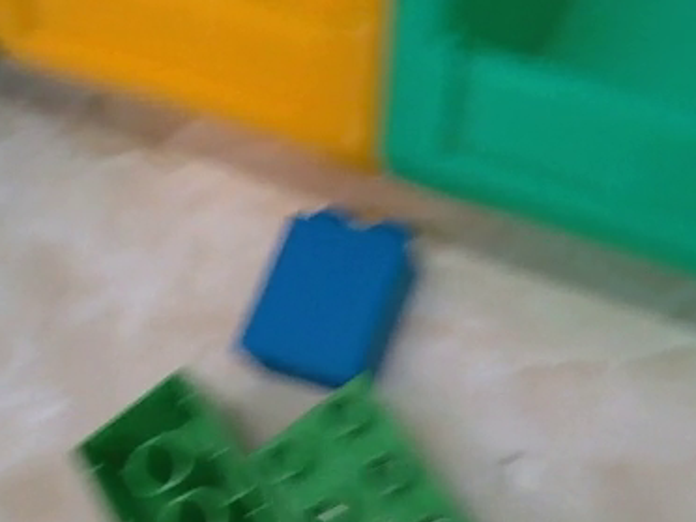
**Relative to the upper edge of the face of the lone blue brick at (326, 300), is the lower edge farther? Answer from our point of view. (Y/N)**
N

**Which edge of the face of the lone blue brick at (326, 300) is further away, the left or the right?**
Left

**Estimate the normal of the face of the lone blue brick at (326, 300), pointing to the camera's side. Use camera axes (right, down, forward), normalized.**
(-0.31, -0.49, -0.82)

